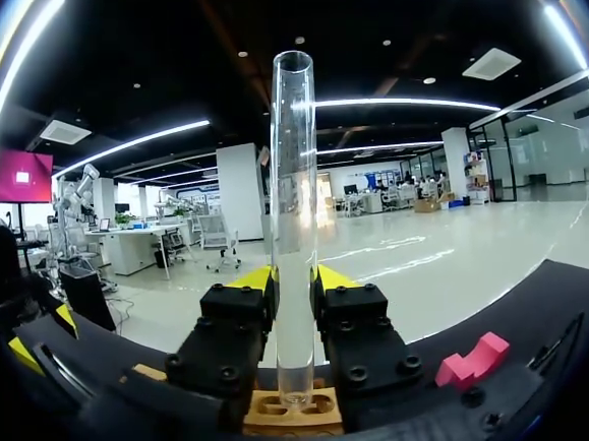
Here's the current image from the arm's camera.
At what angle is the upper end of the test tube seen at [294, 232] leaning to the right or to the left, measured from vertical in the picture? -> to the left by 1 deg
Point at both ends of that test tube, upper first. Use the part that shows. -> [294, 51] and [297, 408]
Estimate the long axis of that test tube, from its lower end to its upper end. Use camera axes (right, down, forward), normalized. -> (-0.01, -1.00, -0.04)
